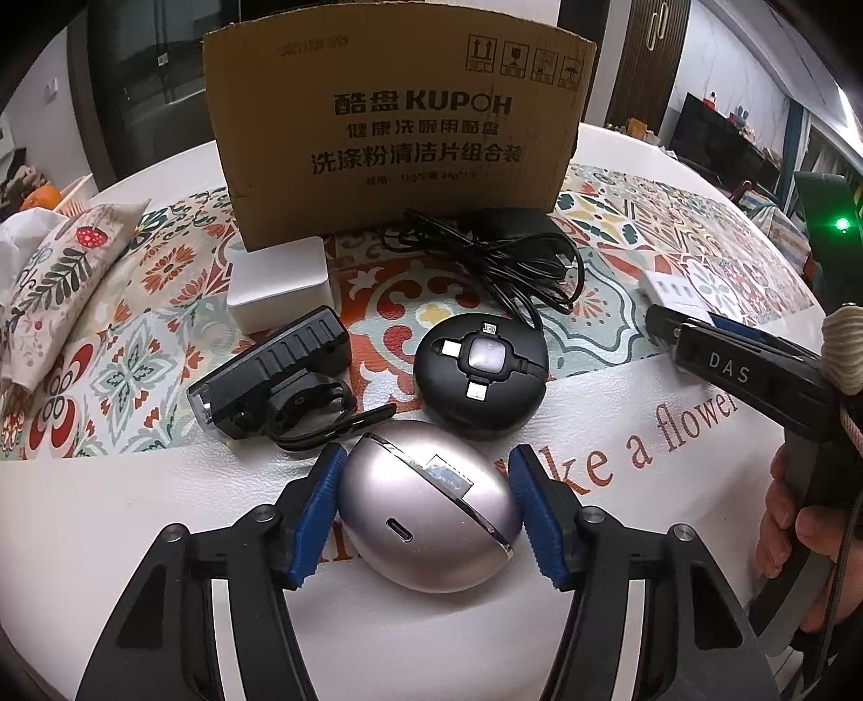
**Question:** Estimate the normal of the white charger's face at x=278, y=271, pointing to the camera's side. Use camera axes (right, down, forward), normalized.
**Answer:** [0.06, -0.60, -0.80]

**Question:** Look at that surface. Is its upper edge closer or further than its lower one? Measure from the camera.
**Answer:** Further.

